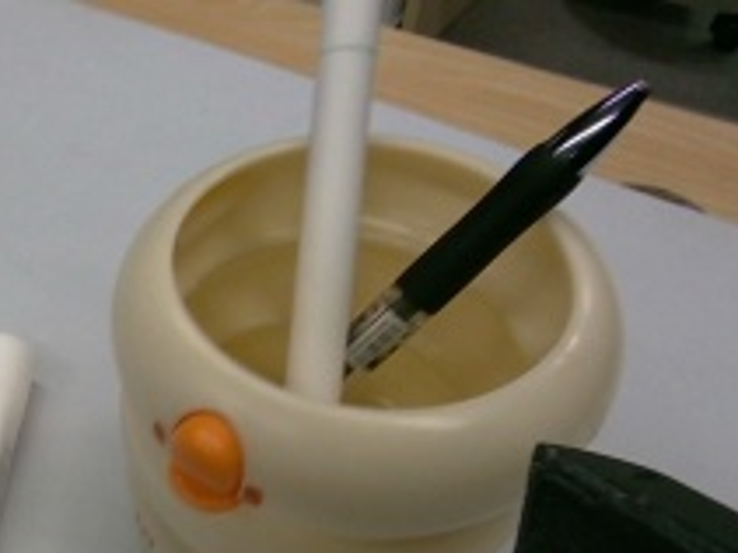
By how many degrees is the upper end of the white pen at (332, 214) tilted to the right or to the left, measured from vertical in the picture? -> 5° right
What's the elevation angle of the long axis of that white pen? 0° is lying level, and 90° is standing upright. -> 36°
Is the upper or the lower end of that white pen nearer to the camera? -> lower
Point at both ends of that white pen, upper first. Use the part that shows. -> (351, 0) and (315, 403)
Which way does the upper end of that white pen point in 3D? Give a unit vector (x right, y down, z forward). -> [0.06, -0.98, 0.18]
